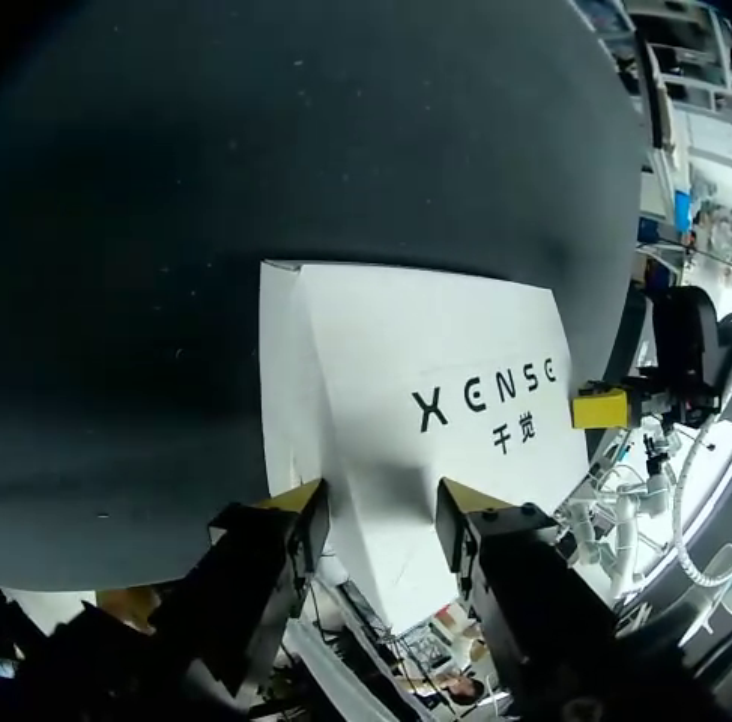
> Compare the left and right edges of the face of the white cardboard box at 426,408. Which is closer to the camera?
left
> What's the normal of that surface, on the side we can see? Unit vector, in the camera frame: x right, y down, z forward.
[0.49, -0.16, -0.86]
